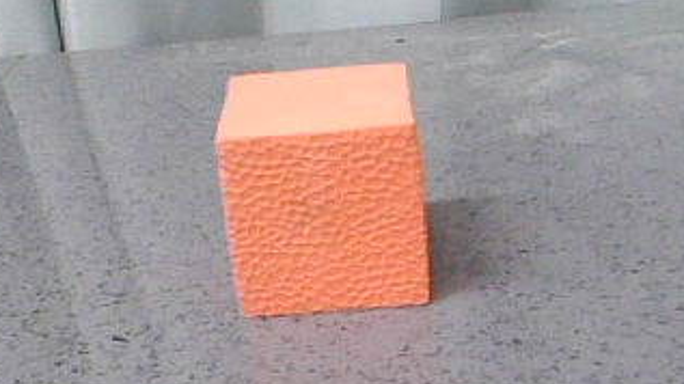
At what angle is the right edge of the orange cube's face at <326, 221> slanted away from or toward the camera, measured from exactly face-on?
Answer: 0 deg
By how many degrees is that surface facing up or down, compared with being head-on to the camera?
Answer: Down by 25 deg
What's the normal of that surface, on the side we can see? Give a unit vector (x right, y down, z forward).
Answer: [0.01, 0.40, -0.92]
